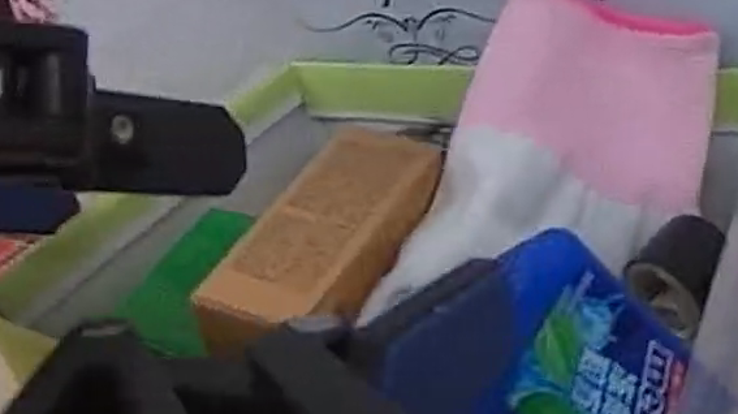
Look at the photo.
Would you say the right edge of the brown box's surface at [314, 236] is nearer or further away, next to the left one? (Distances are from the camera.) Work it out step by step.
Normal (right, down, forward): (-0.14, -0.79, -0.60)
Result: nearer

